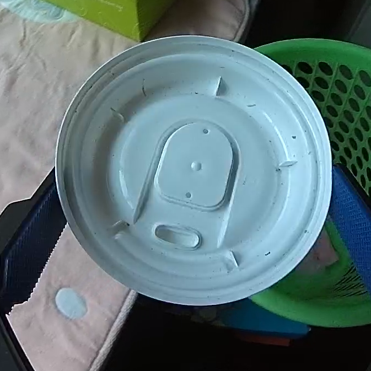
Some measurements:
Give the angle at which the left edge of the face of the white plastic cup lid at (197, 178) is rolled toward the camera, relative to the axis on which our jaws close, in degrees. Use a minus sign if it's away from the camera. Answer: -1
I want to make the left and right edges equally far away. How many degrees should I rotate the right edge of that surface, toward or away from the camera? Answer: 0 degrees
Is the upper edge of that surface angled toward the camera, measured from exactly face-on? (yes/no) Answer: No
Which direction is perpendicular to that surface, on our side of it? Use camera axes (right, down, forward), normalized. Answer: [-0.04, -0.16, -0.99]
